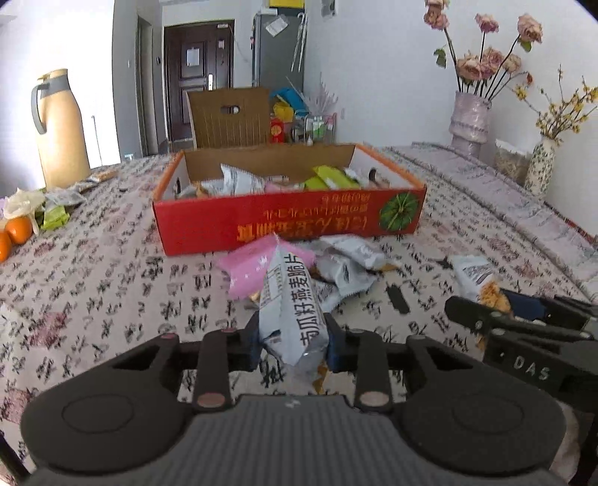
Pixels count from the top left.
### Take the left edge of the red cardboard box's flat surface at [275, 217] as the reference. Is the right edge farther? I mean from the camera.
Yes.

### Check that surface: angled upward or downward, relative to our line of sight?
Downward.

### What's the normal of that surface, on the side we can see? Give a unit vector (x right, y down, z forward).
(0.23, 0.58, -0.78)

